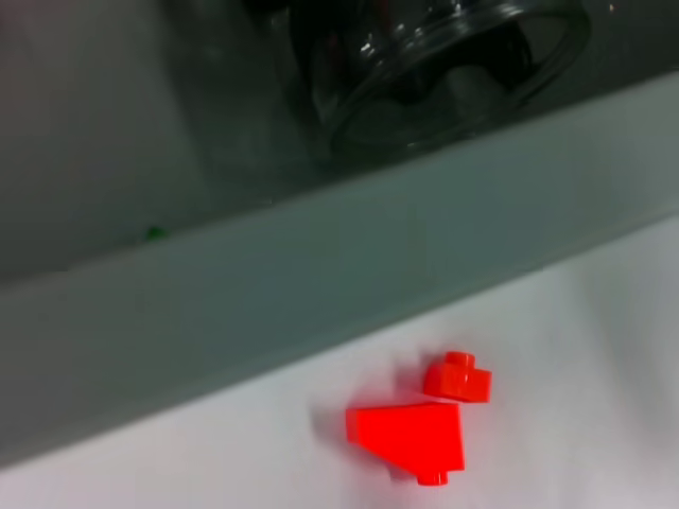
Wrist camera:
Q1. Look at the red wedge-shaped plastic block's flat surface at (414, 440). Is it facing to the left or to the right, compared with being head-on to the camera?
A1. right

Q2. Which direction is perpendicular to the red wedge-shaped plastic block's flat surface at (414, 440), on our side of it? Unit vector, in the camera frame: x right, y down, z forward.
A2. (0.20, -0.14, -0.97)

